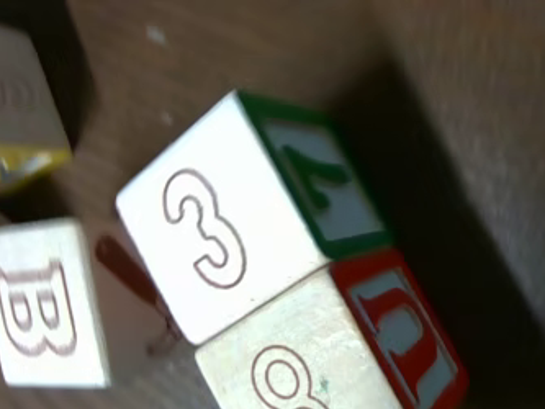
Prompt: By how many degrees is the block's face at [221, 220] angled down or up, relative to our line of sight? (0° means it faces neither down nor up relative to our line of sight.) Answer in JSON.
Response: {"direction": "down", "degrees": 4}

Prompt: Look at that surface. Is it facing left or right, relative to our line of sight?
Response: left

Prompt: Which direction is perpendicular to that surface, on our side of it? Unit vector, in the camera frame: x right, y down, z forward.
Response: x=-0.56, y=0.03, z=-0.83

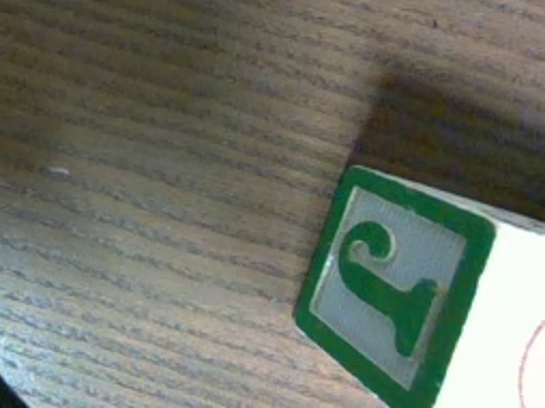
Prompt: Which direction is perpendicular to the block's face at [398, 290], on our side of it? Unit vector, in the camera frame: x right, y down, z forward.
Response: x=-0.82, y=-0.24, z=-0.52

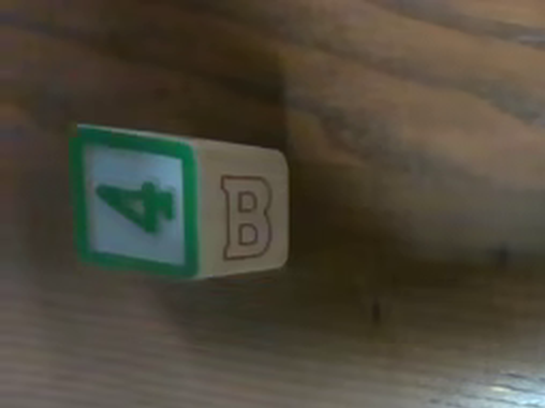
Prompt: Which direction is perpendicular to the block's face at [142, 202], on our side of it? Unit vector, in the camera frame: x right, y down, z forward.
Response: x=-0.59, y=0.03, z=-0.81

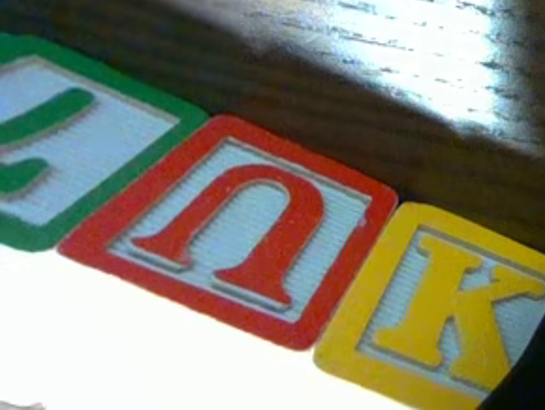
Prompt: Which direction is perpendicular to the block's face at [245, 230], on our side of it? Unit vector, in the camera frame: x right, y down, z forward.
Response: x=0.06, y=-0.52, z=-0.85

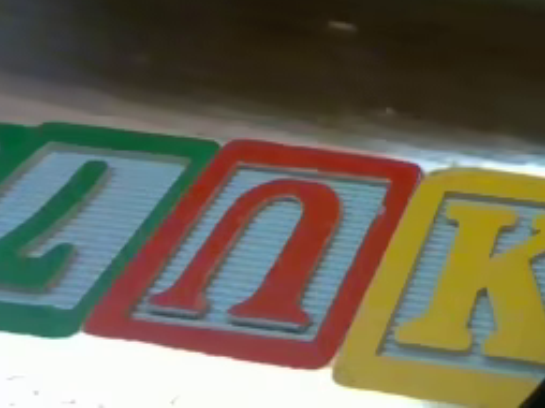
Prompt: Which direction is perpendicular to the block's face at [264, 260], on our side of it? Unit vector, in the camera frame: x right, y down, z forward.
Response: x=-0.35, y=-0.61, z=-0.71

